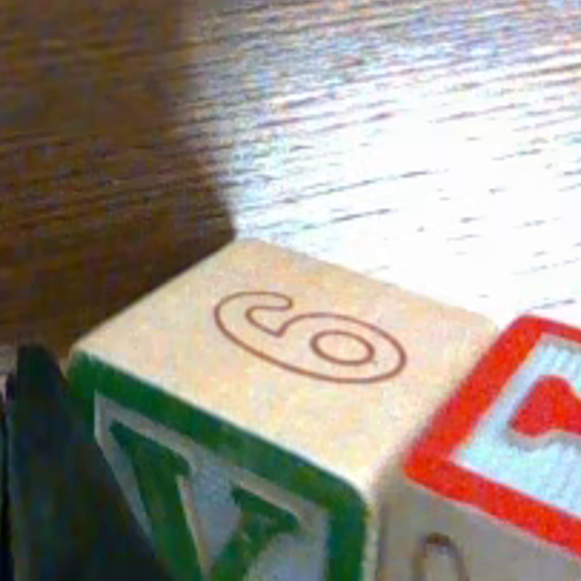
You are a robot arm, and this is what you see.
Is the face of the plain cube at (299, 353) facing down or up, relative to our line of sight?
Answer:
up
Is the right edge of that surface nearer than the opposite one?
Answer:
no
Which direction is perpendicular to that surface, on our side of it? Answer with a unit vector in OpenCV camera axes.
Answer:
(0.08, -0.87, -0.49)
